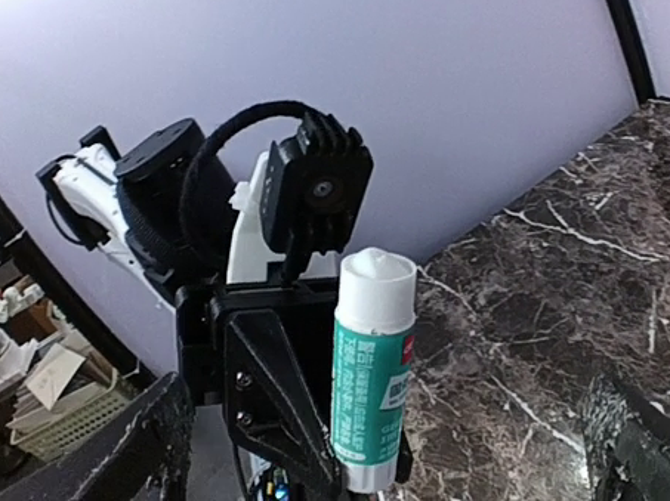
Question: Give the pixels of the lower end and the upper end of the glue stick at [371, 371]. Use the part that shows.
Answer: [359, 493] and [383, 249]

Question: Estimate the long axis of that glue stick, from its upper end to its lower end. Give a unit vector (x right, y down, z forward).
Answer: [-0.07, 0.94, 0.34]

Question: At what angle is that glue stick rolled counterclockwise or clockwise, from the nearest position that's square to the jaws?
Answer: Clockwise by 6°

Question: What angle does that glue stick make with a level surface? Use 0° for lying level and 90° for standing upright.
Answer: 54°

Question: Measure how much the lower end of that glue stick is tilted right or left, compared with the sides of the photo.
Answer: Left by 6°

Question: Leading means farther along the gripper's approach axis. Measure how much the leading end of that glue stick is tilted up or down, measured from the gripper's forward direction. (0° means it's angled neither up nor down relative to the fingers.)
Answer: Up by 72°

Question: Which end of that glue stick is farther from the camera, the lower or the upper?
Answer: Lower

